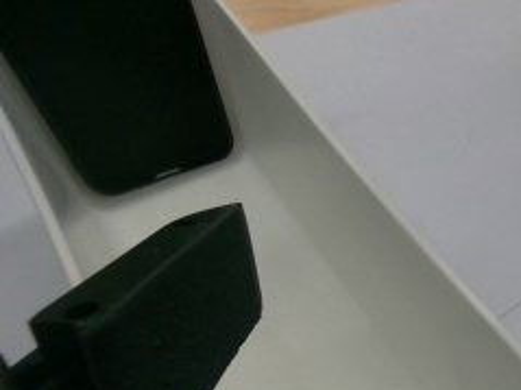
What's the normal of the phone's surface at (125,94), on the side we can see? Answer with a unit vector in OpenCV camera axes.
[0.39, 0.49, -0.78]
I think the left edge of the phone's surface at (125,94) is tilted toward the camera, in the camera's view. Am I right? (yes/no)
Yes.
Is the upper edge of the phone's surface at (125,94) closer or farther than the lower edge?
Closer.
